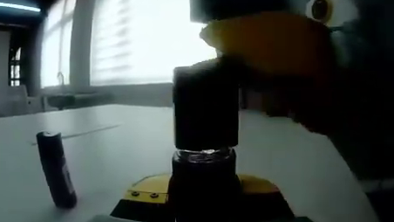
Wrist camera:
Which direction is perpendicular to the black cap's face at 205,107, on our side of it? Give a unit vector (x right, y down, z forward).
(-0.05, 0.16, -0.99)
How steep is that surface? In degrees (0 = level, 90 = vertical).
89°
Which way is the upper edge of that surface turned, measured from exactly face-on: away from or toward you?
toward
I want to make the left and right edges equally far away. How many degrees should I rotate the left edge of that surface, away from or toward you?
0°
